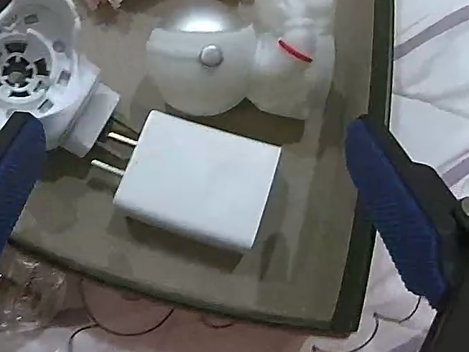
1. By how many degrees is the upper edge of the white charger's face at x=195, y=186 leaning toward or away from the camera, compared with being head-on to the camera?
12° away from the camera
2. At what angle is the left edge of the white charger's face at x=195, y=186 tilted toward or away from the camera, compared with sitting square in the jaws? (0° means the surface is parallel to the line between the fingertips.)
2° away from the camera
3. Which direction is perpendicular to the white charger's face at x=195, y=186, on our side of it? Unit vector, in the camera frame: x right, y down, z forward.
x=0.06, y=-0.23, z=-0.97
